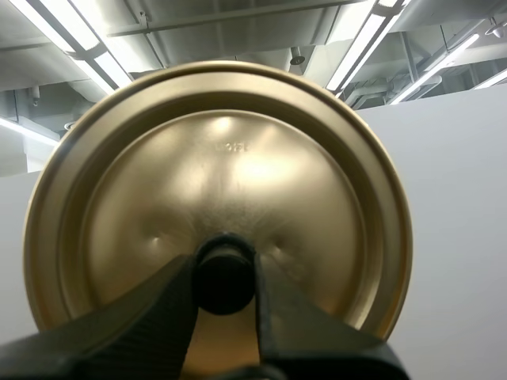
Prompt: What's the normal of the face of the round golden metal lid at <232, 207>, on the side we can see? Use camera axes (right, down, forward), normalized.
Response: x=0.04, y=0.03, z=-1.00

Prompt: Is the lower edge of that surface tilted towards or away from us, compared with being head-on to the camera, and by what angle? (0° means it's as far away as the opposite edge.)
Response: Away by 5 degrees.

